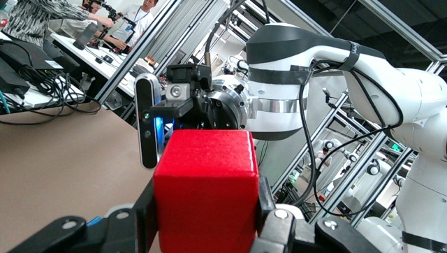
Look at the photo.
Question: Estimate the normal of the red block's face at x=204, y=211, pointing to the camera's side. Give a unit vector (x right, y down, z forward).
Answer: [-0.05, 0.37, -0.93]

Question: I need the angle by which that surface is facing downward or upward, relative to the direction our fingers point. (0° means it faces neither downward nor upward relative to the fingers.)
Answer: down by 8°

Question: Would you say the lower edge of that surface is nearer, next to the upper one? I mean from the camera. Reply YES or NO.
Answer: NO

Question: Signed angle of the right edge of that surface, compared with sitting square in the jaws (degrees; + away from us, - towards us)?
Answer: -2

